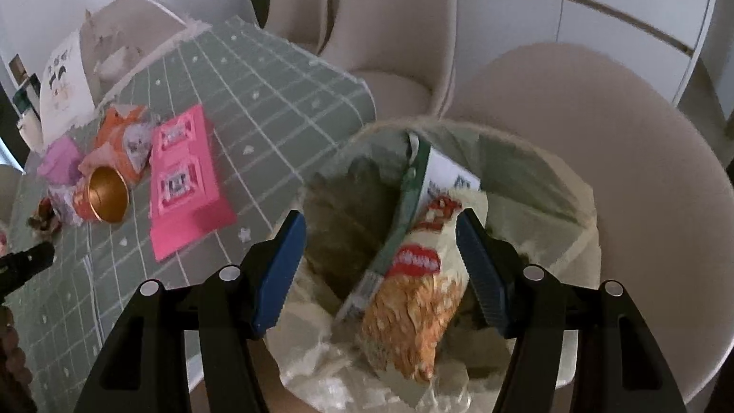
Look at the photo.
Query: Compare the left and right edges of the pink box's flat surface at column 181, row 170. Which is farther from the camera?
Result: Left
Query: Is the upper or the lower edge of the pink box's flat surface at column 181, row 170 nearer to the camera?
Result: Lower
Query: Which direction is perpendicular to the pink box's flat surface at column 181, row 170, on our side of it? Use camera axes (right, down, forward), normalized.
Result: x=-0.11, y=-0.53, z=-0.84
